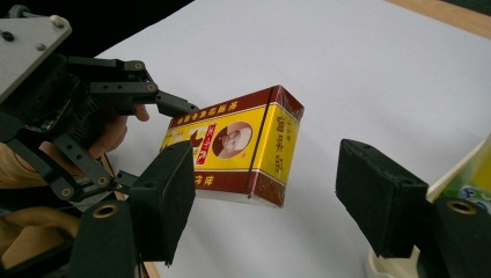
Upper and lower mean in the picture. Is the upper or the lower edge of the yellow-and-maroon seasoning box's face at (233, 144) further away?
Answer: the upper edge
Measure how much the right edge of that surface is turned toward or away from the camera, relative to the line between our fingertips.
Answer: 42° toward the camera
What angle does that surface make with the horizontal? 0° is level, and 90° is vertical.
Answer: 31°
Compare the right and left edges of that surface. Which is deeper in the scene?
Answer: the left edge
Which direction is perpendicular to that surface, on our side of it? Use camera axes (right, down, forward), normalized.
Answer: x=-0.67, y=-0.41, z=-0.62
